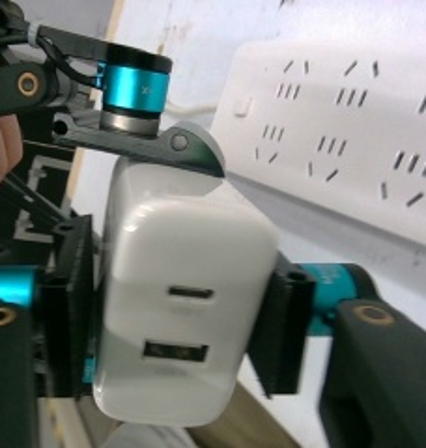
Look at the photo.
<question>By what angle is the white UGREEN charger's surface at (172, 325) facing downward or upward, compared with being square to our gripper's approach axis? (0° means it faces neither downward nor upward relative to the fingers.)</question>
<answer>3 degrees down.</answer>
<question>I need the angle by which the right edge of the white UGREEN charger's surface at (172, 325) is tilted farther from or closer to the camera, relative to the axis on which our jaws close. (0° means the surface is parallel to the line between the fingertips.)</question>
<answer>2 degrees closer.</answer>
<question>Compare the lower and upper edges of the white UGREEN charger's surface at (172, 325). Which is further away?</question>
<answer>Lower.</answer>
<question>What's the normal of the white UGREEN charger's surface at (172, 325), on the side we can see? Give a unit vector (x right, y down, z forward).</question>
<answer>(0.19, 0.36, -0.91)</answer>
